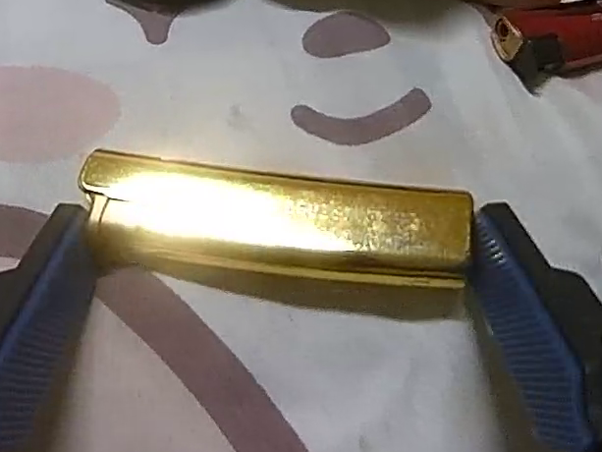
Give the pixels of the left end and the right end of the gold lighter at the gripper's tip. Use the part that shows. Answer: (77, 196) and (470, 245)
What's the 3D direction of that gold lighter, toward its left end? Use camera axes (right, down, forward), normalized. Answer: [-0.99, -0.12, 0.02]
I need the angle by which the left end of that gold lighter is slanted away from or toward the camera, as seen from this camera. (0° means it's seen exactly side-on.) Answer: Away by 4°
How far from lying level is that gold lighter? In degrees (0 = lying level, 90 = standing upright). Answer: 7°
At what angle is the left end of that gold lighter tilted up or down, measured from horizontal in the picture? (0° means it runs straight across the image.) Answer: Up by 7°
